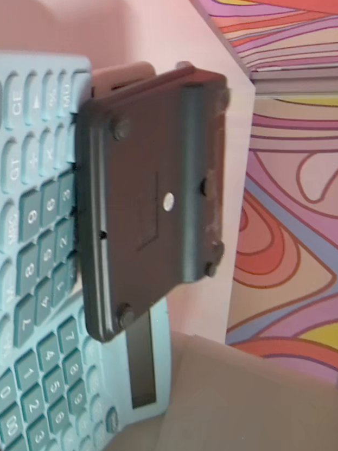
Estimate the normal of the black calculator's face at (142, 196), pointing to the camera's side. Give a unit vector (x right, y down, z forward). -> [0.87, 0.23, -0.43]
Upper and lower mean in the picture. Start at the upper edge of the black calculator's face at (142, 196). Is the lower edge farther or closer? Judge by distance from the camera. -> Farther.
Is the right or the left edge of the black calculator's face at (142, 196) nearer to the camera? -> Left.
